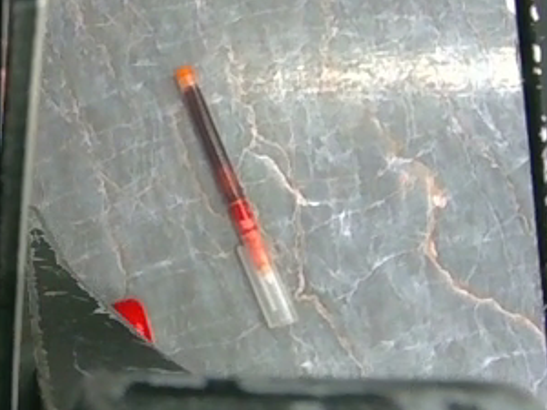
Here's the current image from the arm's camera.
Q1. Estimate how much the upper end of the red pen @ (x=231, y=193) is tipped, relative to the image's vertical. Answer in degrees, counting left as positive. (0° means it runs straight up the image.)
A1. 21

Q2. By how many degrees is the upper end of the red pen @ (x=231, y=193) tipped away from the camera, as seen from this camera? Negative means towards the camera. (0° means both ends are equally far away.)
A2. 5

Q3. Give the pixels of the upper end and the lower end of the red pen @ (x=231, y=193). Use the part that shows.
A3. (x=182, y=67) and (x=283, y=326)

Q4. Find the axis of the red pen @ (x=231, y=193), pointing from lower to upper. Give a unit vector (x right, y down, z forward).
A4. x=-0.35, y=-0.94, z=0.05

